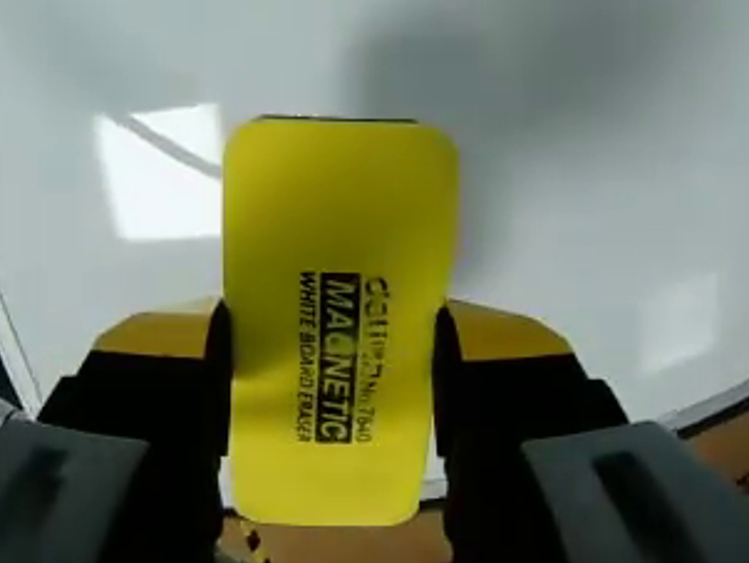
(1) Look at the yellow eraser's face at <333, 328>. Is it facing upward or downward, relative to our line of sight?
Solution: Down.
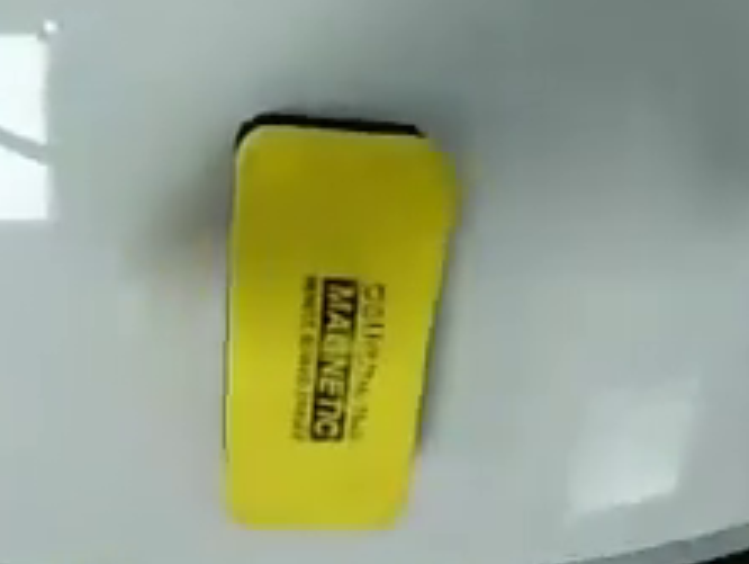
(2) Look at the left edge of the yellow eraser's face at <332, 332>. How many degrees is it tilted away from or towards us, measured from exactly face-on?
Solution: 7° towards.
